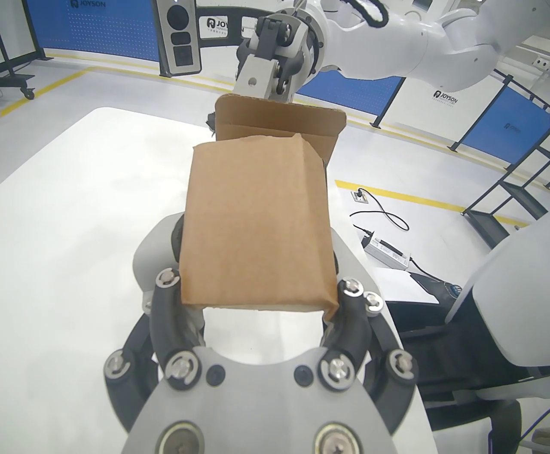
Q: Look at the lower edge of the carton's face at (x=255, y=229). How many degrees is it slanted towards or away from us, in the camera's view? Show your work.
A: Normal (right, down, forward): (0.03, -0.36, -0.93)
Result: 20° towards
